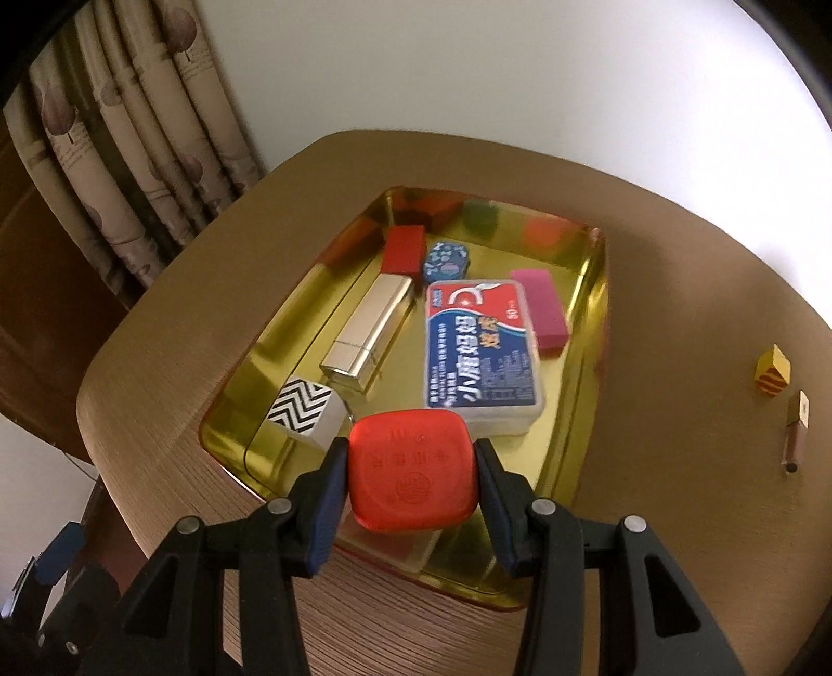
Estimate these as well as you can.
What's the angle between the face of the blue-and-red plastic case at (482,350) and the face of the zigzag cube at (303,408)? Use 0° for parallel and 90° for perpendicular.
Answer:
3°
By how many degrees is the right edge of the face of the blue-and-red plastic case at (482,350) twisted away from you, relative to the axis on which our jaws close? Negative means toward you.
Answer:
-5
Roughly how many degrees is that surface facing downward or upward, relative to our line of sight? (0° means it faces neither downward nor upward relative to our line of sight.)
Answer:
32° up
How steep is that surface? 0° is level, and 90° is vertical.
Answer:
2°
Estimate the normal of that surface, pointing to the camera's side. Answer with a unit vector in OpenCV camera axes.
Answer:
(-0.07, -0.57, -0.82)
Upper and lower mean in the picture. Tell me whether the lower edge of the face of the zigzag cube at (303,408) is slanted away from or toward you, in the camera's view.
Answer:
Toward
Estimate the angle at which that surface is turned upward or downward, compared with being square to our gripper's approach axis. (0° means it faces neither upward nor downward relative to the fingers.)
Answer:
44° up
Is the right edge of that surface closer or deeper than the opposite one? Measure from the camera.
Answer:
Closer
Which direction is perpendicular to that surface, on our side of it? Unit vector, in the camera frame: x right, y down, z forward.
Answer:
(-0.10, -0.53, -0.84)
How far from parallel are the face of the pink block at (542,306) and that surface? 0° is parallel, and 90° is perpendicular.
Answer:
0°
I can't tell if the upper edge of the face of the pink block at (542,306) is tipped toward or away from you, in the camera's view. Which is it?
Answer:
Away
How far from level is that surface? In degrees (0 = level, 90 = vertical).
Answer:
2°
